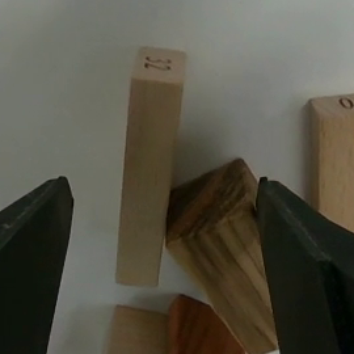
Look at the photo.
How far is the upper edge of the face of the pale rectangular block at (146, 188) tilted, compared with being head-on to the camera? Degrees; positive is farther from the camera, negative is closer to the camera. -32
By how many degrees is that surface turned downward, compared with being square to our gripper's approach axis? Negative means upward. -25
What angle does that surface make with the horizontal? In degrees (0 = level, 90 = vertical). 3 deg
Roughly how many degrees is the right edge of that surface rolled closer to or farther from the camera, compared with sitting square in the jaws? 2 deg closer
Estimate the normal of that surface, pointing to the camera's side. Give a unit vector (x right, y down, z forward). x=-0.04, y=0.51, z=-0.86
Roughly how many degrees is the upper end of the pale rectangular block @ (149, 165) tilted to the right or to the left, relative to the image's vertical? 7 deg right
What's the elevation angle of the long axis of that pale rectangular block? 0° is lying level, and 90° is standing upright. 4 deg
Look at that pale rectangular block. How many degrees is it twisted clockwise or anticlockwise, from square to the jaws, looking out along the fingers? 9 deg clockwise
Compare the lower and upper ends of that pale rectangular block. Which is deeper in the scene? lower
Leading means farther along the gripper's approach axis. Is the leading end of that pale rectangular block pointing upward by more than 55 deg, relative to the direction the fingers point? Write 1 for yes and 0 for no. 1
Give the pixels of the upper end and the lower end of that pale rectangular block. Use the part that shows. (163, 49) and (133, 285)
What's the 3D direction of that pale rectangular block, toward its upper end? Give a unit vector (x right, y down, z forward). x=0.13, y=-0.85, z=-0.50
